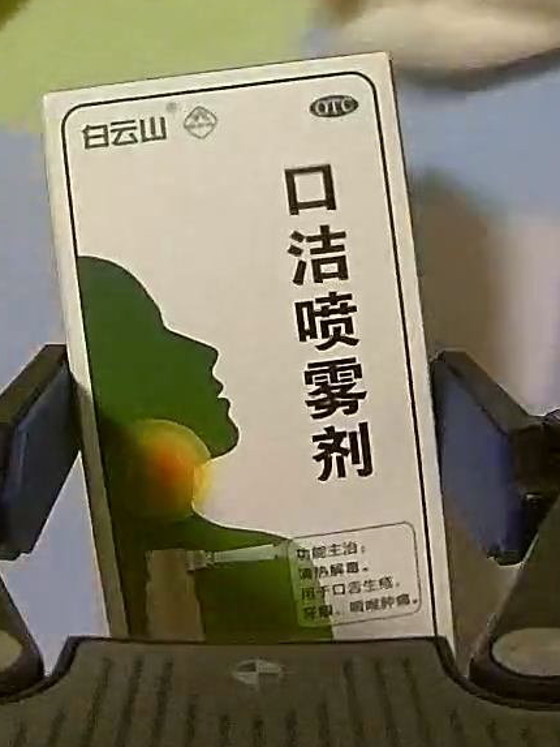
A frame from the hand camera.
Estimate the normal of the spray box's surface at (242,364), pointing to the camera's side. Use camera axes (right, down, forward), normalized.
(-0.02, 0.03, -1.00)
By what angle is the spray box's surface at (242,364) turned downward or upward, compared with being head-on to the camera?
1° downward
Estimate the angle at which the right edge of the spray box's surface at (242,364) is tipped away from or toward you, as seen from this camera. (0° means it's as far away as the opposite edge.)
3° toward me
